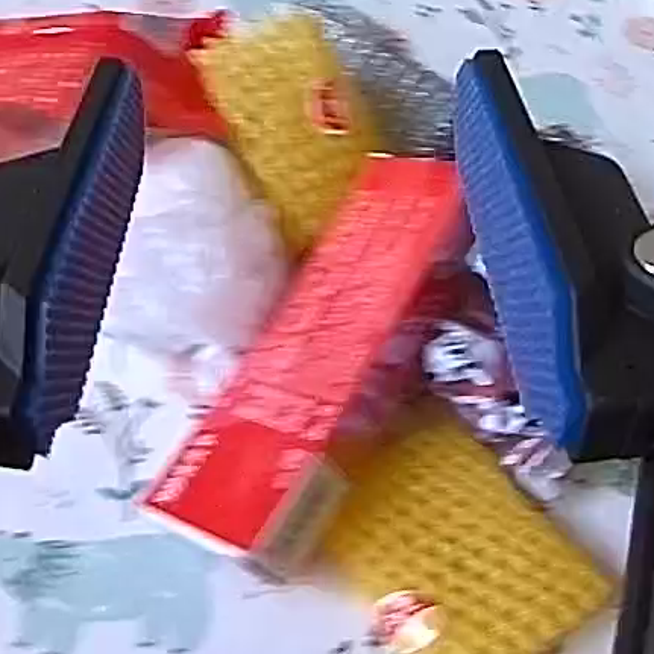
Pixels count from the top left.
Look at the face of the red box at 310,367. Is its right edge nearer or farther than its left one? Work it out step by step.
Normal (right, down, forward): [-0.38, -0.55, -0.75]
Result: Nearer
